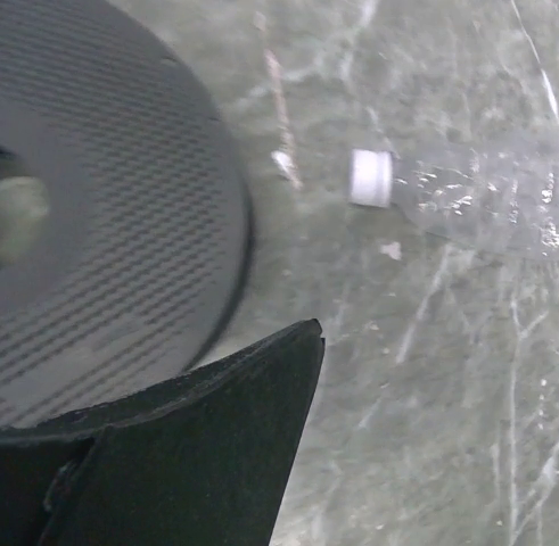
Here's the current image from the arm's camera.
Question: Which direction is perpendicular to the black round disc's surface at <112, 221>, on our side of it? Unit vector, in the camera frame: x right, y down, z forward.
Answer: x=-0.01, y=-0.05, z=-1.00

